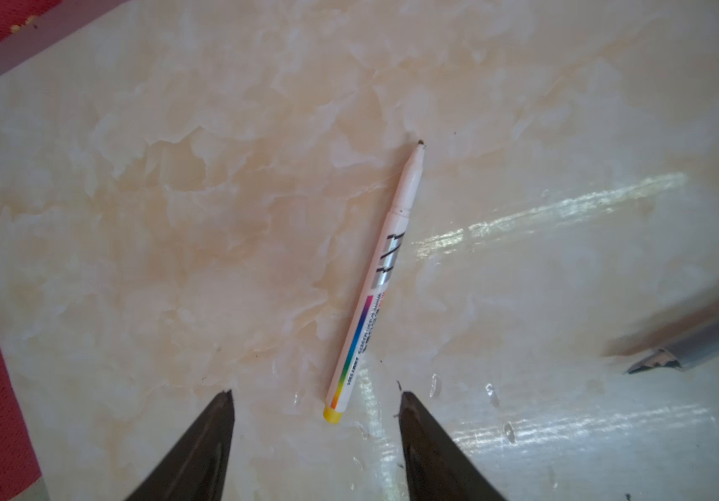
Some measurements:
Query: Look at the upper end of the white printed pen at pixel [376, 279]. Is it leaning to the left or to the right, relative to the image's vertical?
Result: Right
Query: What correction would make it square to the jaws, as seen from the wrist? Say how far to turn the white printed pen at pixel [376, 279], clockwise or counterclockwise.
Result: Turn it CCW by 19 degrees
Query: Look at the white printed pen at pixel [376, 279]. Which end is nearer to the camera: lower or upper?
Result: Upper
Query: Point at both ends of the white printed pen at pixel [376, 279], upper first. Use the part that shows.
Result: [423, 140] and [328, 422]
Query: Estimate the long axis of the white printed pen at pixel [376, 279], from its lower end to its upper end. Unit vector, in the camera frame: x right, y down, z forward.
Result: x=0.32, y=-0.94, z=-0.09
